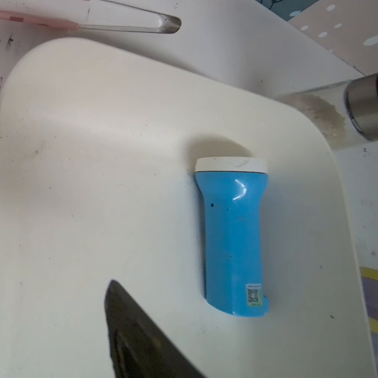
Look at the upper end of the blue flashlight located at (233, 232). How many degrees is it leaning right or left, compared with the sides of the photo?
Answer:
2 degrees left
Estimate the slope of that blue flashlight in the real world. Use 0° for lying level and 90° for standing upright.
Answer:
7 degrees
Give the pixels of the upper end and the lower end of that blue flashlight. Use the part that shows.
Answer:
(230, 156) and (236, 315)
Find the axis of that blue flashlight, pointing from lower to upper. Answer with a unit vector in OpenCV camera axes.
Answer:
(0.02, -1.00, -0.02)
